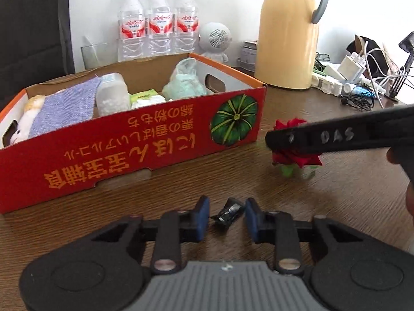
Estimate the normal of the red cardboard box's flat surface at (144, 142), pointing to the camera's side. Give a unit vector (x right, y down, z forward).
[0.44, 0.58, -0.69]

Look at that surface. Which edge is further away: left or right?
right

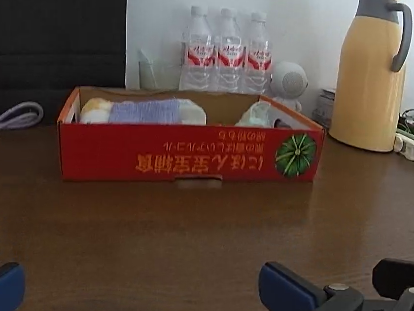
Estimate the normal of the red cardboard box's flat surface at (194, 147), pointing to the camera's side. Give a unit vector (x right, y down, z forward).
[0.23, 0.39, -0.89]

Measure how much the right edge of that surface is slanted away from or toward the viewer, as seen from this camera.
13° away

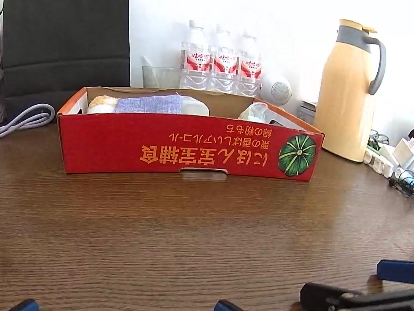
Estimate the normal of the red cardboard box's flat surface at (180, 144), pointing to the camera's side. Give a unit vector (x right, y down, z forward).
[0.26, 0.41, -0.87]

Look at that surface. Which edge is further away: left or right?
right

